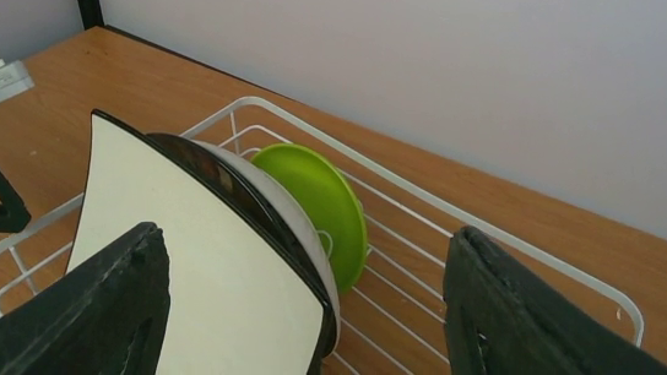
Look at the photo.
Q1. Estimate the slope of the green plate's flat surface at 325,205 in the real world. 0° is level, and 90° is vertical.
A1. 67 degrees.

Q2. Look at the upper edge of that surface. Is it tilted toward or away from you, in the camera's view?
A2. Toward.

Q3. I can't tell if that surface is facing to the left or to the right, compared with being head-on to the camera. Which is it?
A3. Left.

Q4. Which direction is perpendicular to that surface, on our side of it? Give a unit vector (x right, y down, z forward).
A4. x=-0.50, y=0.23, z=-0.83

